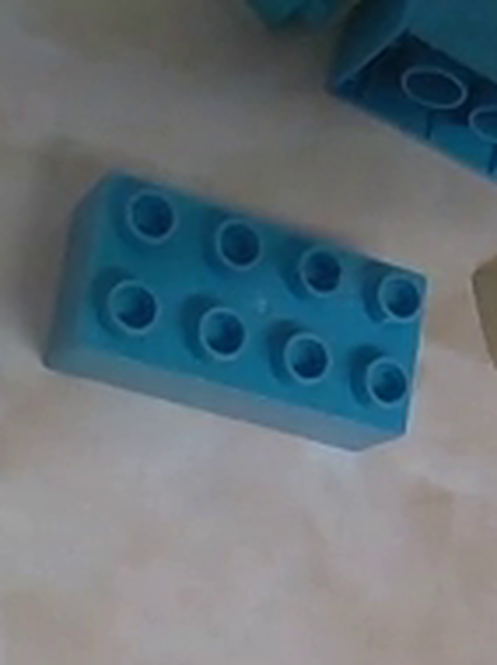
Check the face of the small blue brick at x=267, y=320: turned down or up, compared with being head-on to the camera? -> up
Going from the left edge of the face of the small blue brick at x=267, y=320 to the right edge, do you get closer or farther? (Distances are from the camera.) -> farther
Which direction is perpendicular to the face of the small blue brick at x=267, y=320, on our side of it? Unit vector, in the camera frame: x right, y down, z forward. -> [0.39, -0.22, -0.89]
